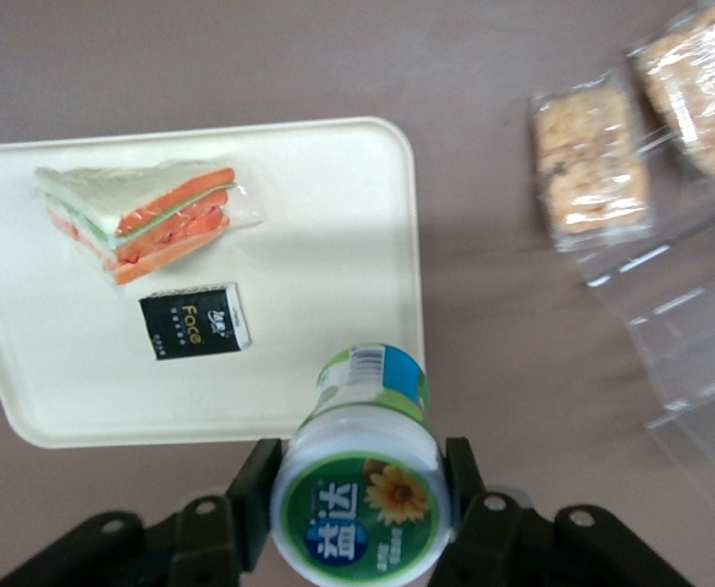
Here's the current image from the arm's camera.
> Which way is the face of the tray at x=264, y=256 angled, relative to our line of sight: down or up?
down
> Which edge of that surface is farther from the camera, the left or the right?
left
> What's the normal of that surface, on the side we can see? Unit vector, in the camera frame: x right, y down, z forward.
x=-0.11, y=0.28, z=-0.95
